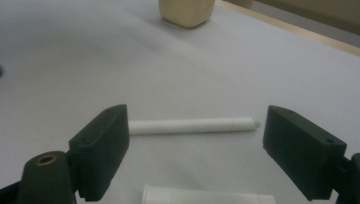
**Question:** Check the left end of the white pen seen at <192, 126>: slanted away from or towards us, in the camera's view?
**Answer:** towards us

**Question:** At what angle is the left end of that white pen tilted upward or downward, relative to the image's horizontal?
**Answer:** 2° downward

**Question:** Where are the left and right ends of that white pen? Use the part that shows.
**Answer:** <128, 128> and <259, 123>

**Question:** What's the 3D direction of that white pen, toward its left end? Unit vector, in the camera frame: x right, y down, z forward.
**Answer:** [-1.00, 0.03, -0.07]

